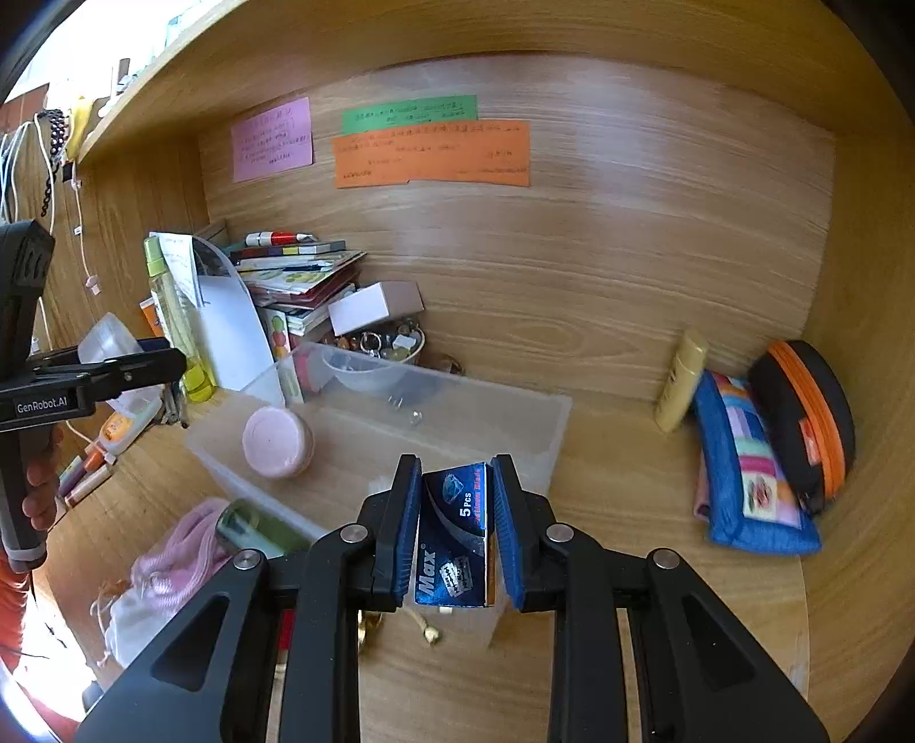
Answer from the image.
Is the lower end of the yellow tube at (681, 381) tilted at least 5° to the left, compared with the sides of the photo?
yep
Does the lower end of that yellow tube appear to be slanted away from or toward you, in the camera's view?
away from me
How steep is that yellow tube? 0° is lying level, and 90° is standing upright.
88°
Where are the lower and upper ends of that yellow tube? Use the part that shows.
(661, 431) and (697, 331)
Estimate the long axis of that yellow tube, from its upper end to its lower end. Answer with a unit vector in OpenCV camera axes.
x=0.03, y=0.84, z=0.55
